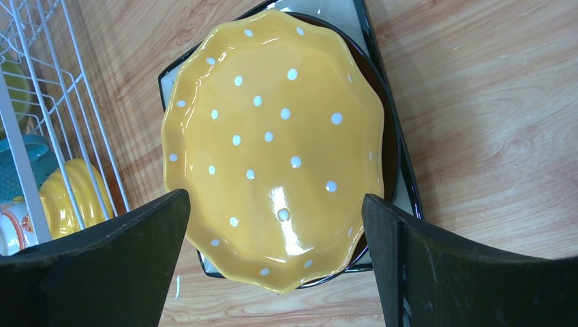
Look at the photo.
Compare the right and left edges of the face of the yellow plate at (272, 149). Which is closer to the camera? right
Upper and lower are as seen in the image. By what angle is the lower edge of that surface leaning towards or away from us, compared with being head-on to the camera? away by 3 degrees
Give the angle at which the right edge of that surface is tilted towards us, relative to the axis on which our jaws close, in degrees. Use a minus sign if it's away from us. 31
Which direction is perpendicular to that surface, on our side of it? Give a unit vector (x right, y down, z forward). x=-0.52, y=0.08, z=-0.85
